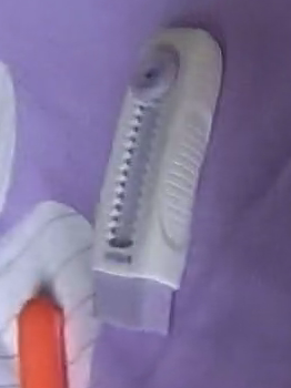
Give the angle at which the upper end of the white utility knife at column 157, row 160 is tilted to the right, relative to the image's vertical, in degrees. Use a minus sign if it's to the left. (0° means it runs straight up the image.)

13

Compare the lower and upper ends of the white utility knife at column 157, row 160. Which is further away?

upper

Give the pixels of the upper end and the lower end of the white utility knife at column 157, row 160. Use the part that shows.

column 195, row 26 and column 131, row 297

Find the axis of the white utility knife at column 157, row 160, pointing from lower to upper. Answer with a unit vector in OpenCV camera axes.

x=0.25, y=-0.95, z=0.21

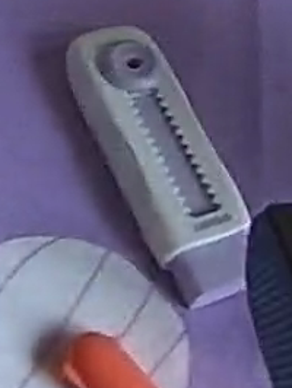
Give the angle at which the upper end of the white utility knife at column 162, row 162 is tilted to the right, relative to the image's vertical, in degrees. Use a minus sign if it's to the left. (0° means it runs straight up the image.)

-26

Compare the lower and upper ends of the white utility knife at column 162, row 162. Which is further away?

upper

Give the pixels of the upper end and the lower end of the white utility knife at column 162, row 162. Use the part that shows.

column 96, row 27 and column 228, row 296

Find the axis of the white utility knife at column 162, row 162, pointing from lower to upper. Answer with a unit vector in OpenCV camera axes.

x=-0.41, y=-0.86, z=0.31

